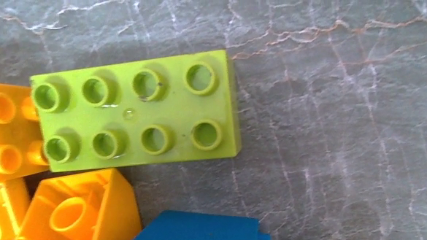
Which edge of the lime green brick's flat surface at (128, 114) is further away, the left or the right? the left edge
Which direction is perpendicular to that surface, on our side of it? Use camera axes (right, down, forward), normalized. (-0.19, 0.02, -0.98)
